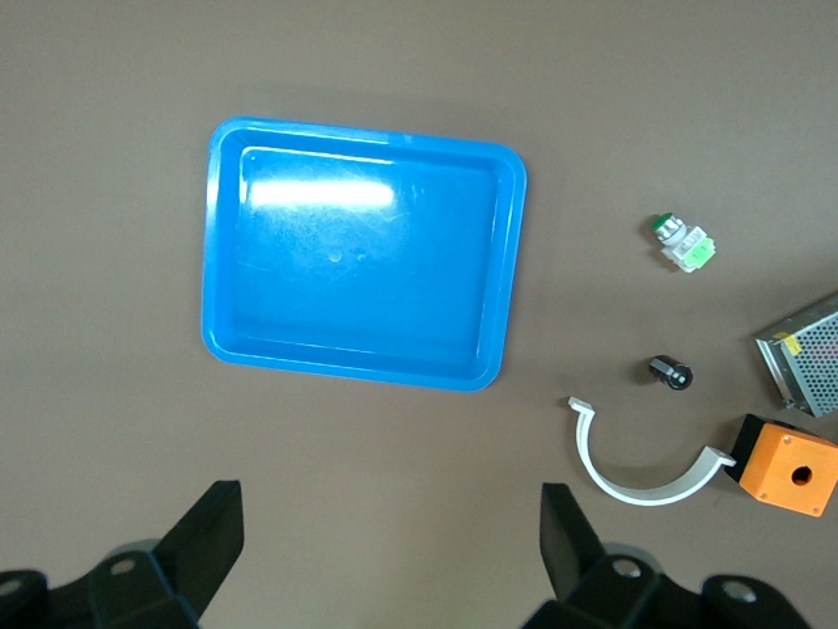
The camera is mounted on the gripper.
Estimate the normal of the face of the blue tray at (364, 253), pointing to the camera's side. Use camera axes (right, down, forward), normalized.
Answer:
x=-0.04, y=0.16, z=-0.99
